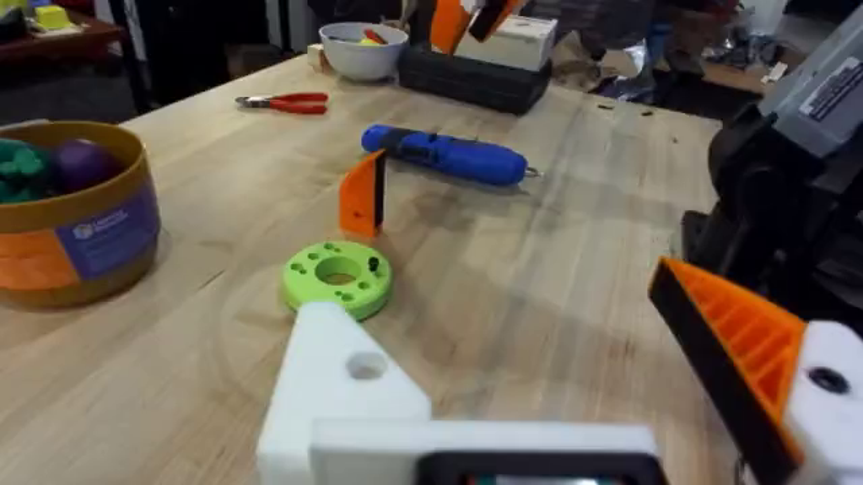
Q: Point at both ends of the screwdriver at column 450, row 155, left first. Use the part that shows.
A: column 363, row 133 and column 537, row 177
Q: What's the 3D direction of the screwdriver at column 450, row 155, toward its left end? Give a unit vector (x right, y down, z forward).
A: x=-0.92, y=-0.28, z=0.26
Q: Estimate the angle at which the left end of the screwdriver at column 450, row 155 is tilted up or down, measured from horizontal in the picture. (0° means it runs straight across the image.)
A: 14° up.
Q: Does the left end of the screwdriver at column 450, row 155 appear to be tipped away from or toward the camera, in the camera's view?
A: Away from the camera.
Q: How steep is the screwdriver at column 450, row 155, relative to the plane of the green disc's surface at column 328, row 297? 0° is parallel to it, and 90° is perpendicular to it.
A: 1°.
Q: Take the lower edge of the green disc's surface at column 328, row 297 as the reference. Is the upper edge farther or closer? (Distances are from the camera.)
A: Farther.
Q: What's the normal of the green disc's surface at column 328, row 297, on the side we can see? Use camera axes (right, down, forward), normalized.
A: x=0.09, y=-0.80, z=-0.59
